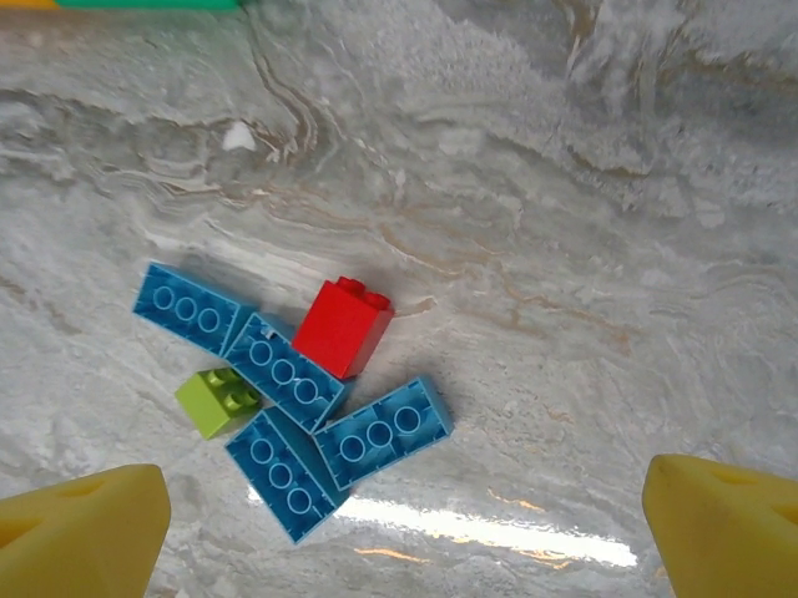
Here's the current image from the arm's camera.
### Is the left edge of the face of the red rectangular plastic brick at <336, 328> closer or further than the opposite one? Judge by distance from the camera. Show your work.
Normal (right, down, forward): x=-0.25, y=-0.04, z=-0.97
Result: Further

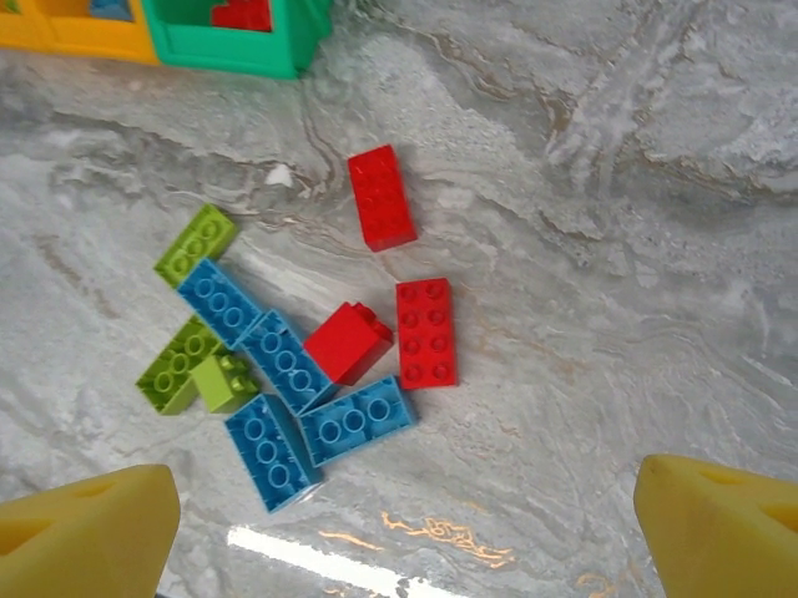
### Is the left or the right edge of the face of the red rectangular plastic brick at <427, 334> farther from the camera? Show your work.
Normal (right, down, forward): x=-0.21, y=-0.22, z=-0.95
Result: Left

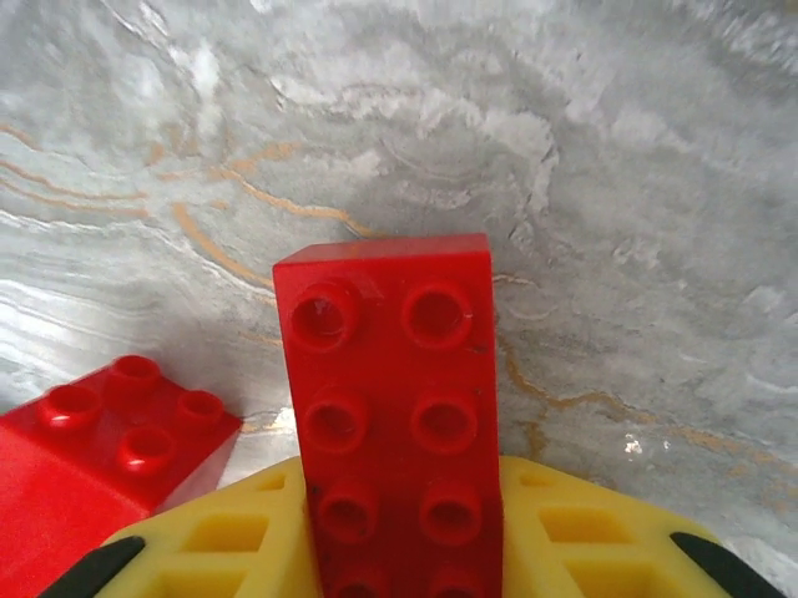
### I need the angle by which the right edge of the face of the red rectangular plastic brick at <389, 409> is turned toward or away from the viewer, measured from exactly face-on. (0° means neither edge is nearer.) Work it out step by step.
Normal (right, down, forward): x=-0.12, y=0.21, z=-0.97
Result: Toward by 8 deg

